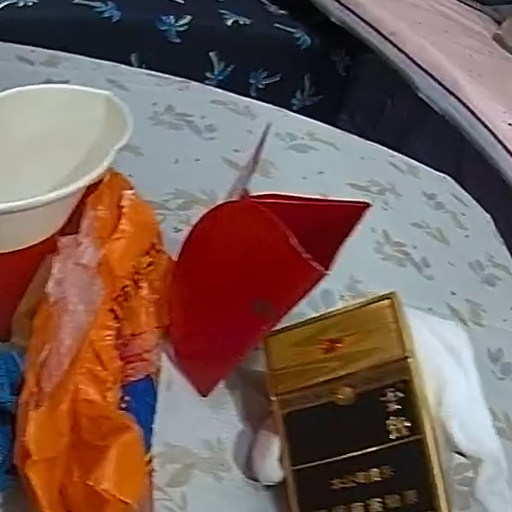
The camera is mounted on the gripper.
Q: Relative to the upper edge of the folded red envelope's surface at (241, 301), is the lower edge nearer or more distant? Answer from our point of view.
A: more distant
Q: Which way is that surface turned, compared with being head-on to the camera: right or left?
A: left
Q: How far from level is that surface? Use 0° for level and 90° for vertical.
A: 88 degrees
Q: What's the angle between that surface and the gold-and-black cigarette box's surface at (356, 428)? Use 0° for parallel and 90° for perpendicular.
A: 43 degrees
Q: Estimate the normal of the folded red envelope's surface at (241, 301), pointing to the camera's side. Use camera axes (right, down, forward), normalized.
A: x=-0.58, y=0.37, z=-0.73
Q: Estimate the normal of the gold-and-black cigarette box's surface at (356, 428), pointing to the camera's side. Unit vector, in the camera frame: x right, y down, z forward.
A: x=-0.41, y=-0.34, z=-0.84
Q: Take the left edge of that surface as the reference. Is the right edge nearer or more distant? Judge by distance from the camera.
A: nearer
